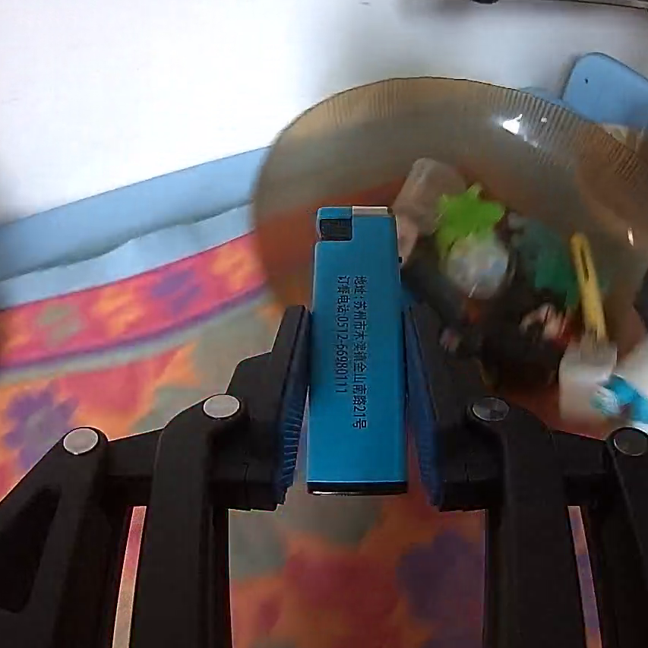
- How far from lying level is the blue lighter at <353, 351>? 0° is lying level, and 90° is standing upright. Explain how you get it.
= Ends: lower <354, 494>; upper <353, 207>
Axis, upper to lower (right, down, forward): [-0.03, 0.91, -0.41]
Up: [0.06, -0.52, -0.85]
Result: 7 degrees
